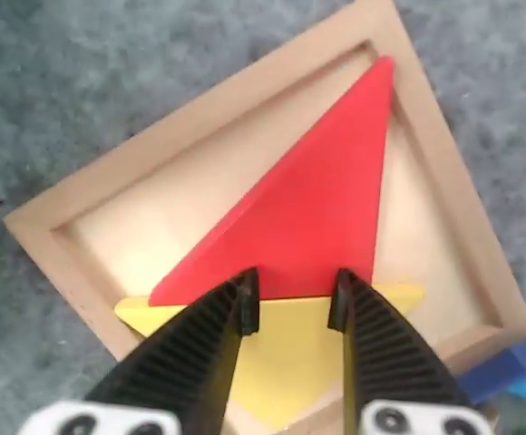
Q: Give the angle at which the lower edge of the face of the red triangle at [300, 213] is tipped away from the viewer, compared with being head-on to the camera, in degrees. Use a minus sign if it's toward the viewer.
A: 19
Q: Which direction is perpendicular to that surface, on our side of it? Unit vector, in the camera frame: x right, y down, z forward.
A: x=0.06, y=0.34, z=-0.94
